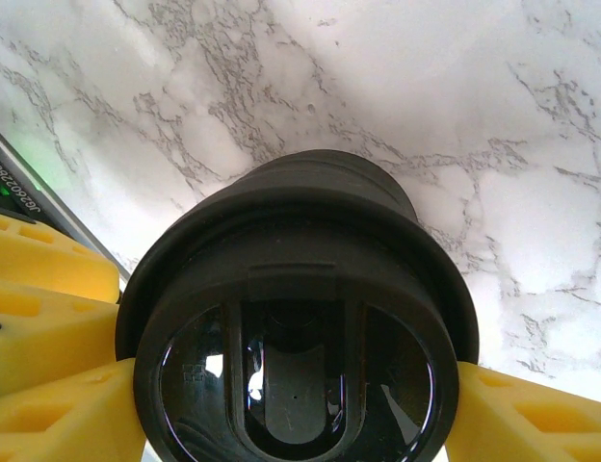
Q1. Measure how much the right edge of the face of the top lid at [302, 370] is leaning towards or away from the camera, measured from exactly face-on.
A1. towards by 2°

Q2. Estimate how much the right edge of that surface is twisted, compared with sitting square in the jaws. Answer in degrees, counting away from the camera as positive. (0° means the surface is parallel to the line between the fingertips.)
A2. -2

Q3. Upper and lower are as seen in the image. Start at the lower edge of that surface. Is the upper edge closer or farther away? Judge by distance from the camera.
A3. closer

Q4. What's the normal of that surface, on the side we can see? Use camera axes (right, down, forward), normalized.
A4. (-0.03, 0.26, -0.97)

